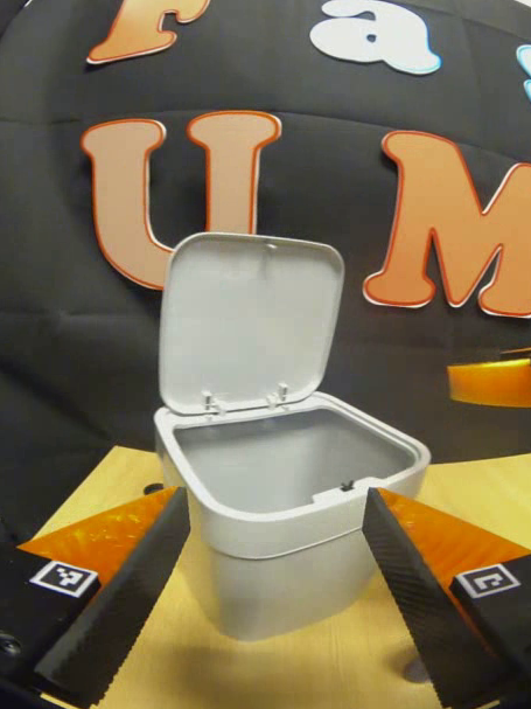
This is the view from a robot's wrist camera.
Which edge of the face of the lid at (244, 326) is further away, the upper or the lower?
the lower edge
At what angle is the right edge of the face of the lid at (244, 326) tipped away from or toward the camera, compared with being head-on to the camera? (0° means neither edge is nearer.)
away from the camera by 28°
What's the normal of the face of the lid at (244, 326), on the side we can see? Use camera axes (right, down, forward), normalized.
[0.49, 0.38, -0.78]
